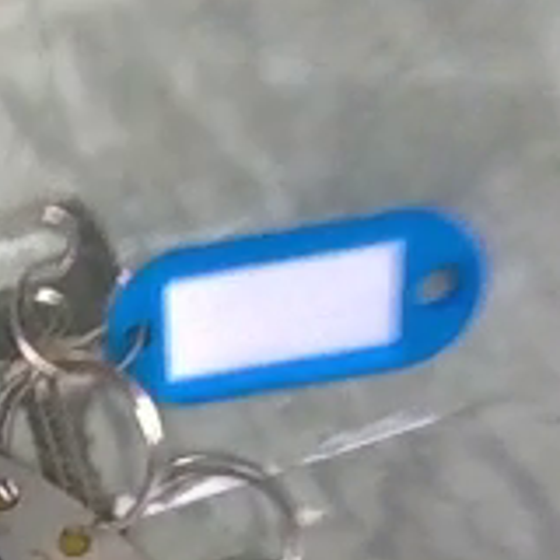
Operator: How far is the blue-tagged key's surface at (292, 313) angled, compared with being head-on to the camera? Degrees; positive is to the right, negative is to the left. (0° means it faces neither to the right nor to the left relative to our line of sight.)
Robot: 17
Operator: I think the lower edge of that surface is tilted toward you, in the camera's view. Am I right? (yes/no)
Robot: no
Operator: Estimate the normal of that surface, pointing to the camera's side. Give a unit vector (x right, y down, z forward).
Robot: [0.27, 0.12, -0.95]
